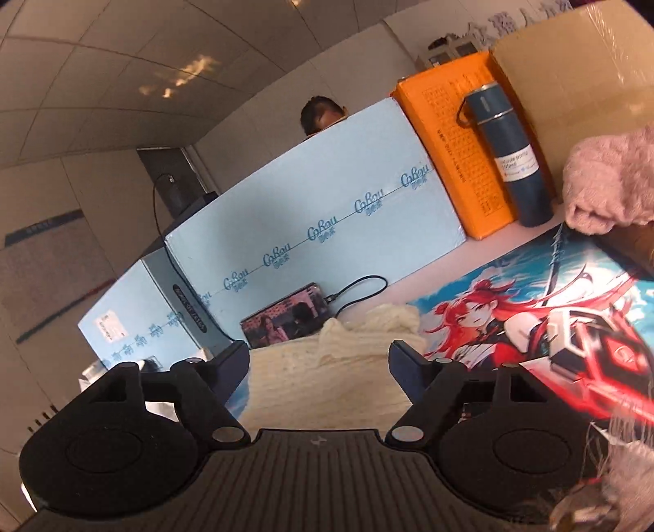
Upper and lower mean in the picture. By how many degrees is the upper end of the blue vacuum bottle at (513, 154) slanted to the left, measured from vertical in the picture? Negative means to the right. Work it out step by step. Ends: upper (479, 87); lower (540, 224)
Result: 24
